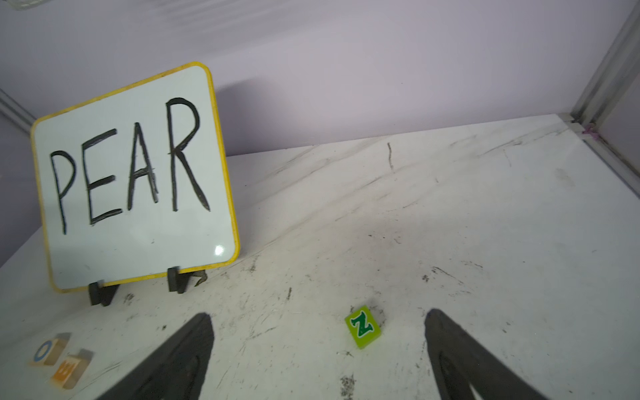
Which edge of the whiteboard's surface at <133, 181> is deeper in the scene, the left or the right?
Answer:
Left.
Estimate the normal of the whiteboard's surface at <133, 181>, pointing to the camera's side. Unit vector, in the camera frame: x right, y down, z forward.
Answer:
[-0.17, 0.01, -0.98]
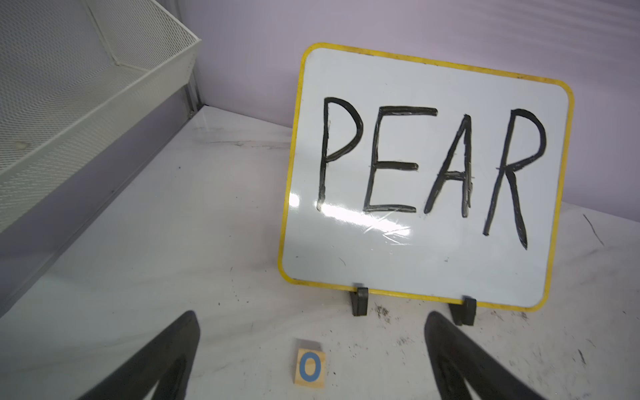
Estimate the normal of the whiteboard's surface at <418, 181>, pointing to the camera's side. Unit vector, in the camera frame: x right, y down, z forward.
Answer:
[0.06, 0.03, -1.00]
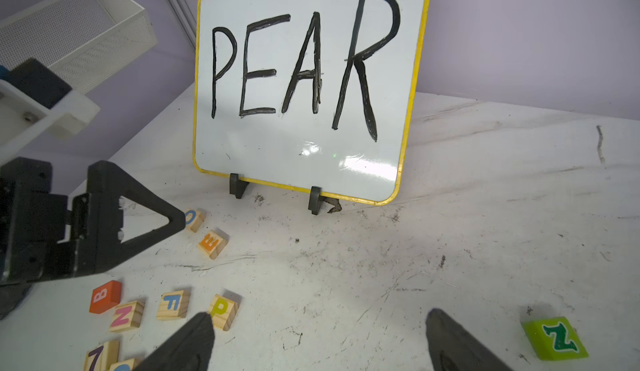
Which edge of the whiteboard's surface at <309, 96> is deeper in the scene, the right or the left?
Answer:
Left.
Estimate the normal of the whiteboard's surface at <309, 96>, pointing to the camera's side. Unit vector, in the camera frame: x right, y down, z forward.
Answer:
[-0.36, 0.05, -0.93]
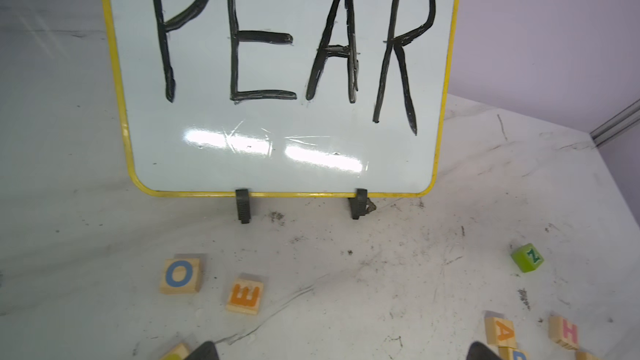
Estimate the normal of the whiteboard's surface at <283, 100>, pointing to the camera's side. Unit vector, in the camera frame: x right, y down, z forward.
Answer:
[0.16, 0.11, -0.98]
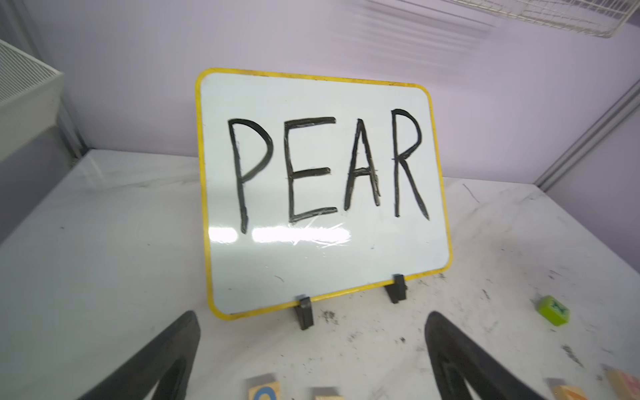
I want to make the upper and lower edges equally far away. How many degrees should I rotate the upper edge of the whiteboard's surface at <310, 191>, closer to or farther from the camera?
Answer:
Turn it closer to the camera by 8 degrees.
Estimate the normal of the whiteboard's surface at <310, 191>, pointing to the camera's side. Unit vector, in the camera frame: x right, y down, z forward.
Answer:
[0.31, -0.10, -0.95]
